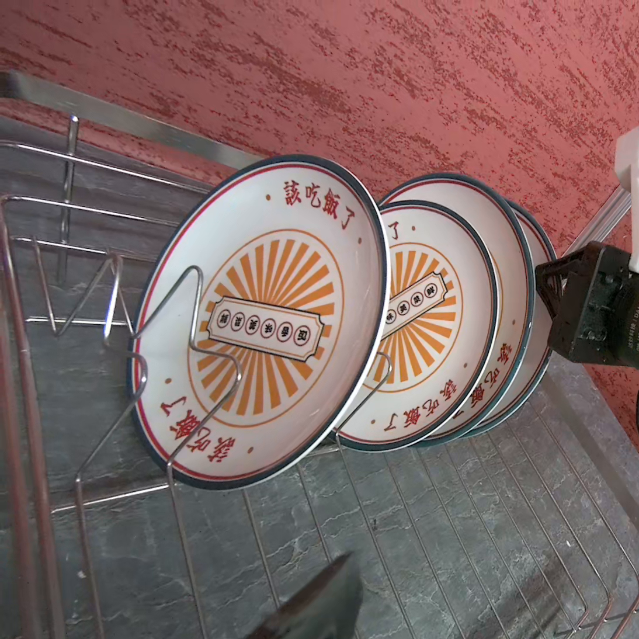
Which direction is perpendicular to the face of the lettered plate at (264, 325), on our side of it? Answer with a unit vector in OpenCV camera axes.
(-0.69, -0.29, -0.67)
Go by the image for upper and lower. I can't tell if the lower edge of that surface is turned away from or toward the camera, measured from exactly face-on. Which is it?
toward
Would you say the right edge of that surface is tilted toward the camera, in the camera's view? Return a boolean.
true
